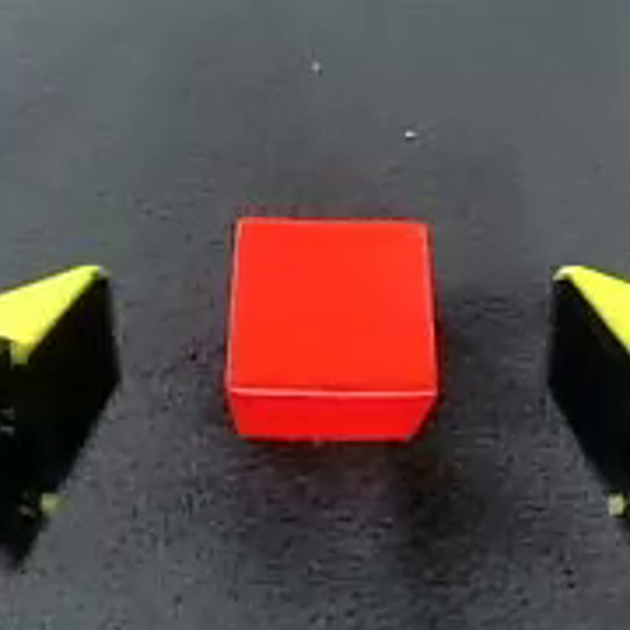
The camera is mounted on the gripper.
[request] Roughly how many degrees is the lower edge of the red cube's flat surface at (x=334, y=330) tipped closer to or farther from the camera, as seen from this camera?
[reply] 20 degrees closer.
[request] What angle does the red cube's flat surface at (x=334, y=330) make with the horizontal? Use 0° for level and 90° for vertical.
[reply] 1 degree.
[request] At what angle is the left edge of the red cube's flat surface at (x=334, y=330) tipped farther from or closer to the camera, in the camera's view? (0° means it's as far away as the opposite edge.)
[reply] 2 degrees closer.
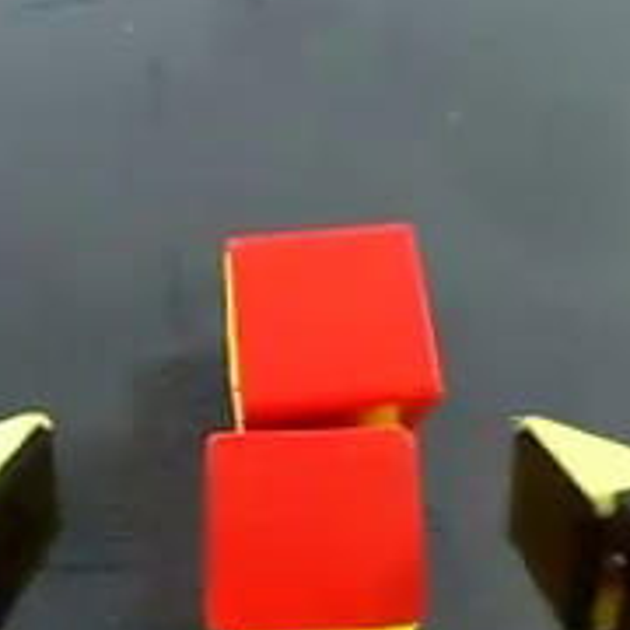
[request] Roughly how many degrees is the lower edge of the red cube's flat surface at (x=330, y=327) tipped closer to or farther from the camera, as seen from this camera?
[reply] 21 degrees closer.
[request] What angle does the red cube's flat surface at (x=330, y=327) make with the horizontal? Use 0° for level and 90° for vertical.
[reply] 1 degree.
